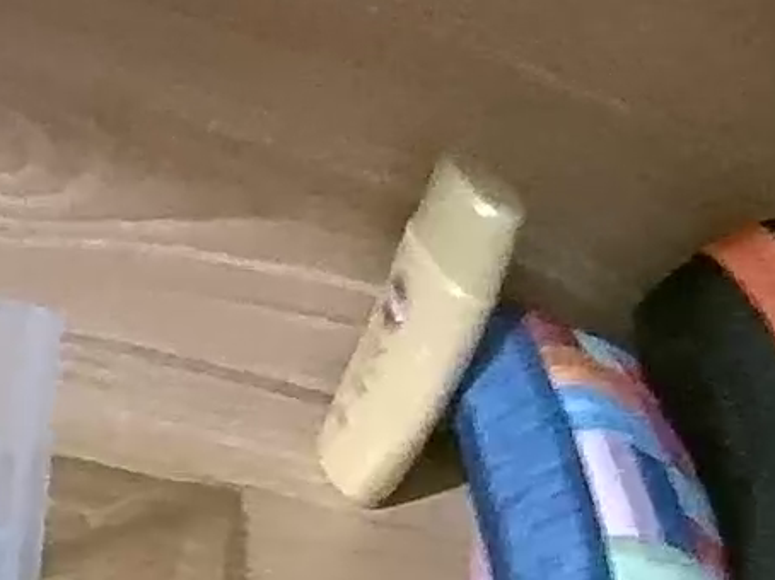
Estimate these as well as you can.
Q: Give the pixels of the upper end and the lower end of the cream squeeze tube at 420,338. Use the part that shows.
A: 488,172 and 340,498
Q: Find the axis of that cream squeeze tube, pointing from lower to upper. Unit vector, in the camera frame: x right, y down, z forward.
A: (0.39, -0.82, -0.43)
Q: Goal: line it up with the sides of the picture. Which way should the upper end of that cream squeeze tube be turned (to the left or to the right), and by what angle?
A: turn it 24° left
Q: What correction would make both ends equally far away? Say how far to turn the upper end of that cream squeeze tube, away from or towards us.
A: turn it 27° away from us
